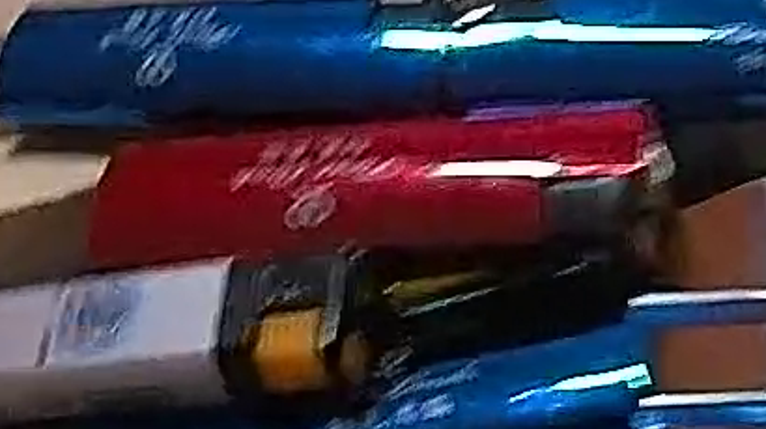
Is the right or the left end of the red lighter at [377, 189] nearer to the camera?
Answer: Right
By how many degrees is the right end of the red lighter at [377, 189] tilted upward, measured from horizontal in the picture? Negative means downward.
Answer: 4
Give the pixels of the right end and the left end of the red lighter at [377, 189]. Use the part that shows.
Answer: [671, 171] and [84, 209]
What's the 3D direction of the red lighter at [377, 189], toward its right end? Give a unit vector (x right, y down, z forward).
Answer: (0.95, -0.05, -0.31)
